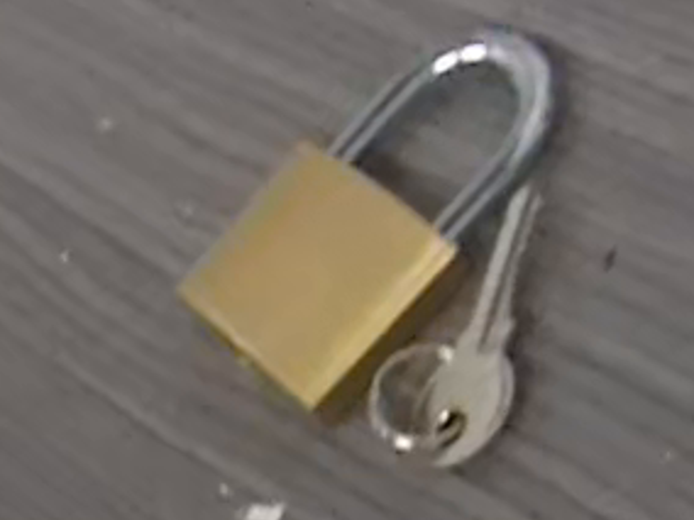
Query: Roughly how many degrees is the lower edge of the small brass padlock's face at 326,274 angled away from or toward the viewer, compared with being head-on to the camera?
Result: Toward by 34 degrees
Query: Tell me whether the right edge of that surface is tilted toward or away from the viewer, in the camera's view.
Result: Toward
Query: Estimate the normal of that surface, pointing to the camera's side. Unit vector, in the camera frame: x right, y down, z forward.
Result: [-0.32, -0.53, -0.79]
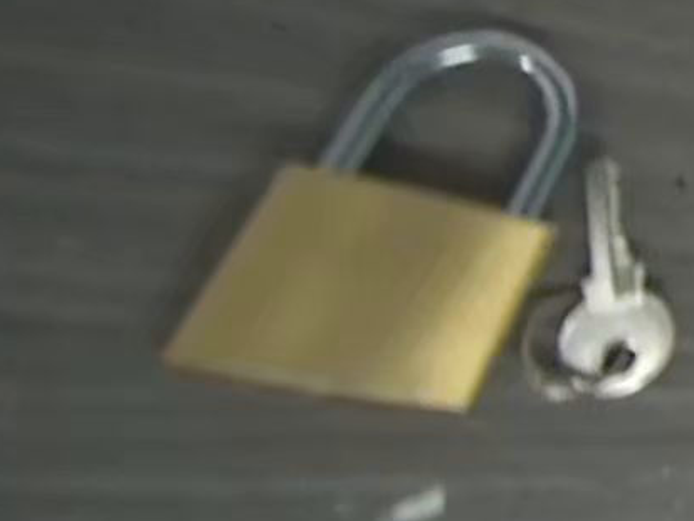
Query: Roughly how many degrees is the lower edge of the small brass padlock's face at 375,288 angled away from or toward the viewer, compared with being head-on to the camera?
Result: Toward by 1 degree
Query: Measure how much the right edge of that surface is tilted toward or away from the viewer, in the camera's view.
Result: Toward by 1 degree
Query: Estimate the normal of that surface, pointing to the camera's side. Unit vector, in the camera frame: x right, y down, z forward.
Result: [-0.04, -0.04, -1.00]
